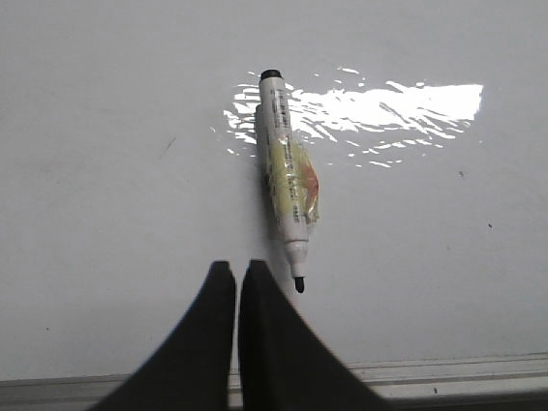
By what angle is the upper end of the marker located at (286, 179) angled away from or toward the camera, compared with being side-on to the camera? 18° away from the camera
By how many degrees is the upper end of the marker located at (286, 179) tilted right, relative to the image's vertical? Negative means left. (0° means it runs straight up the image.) -10
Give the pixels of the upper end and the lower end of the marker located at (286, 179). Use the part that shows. (267, 70) and (306, 291)
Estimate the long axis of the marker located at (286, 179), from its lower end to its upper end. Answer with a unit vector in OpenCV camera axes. (-0.15, -0.96, 0.25)
